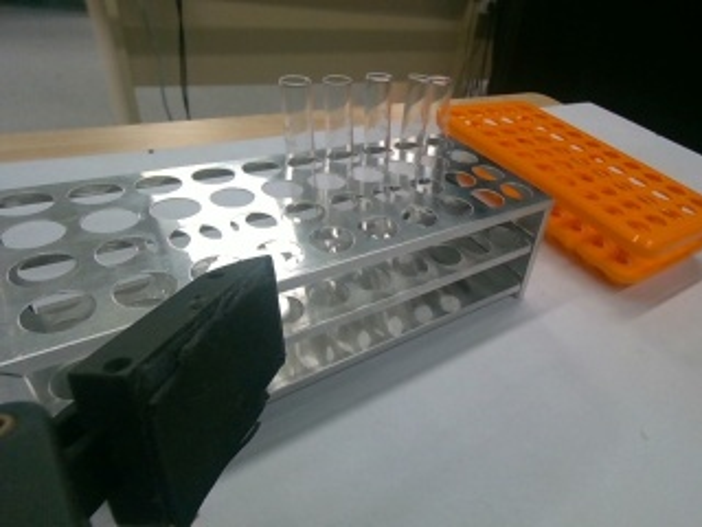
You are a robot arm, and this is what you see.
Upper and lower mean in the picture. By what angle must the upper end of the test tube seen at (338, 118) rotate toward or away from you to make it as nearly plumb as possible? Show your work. Ends: upper (337, 75); lower (339, 159)
Axis, lower to upper (right, down, forward): x=-0.02, y=-0.79, z=-0.61
Up: x=0.04, y=-0.80, z=-0.60
Result: 0°
